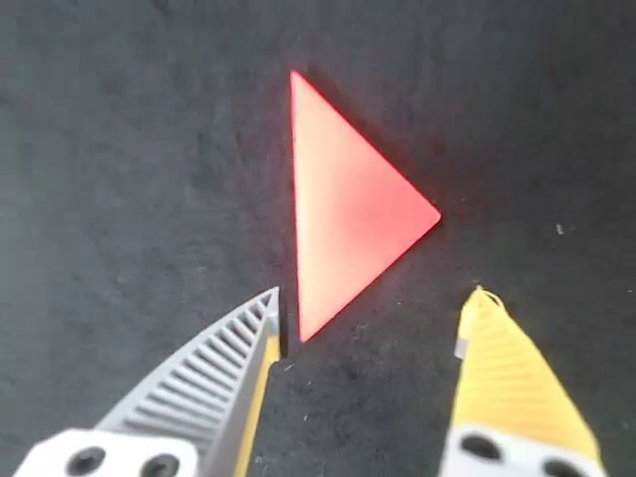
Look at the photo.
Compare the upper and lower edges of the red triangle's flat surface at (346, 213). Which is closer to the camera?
upper
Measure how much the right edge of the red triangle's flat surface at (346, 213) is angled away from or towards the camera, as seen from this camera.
0 deg
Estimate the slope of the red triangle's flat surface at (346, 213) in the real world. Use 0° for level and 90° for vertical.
1 deg
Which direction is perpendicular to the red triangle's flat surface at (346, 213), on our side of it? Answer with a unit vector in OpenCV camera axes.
(-0.06, 0.26, -0.96)
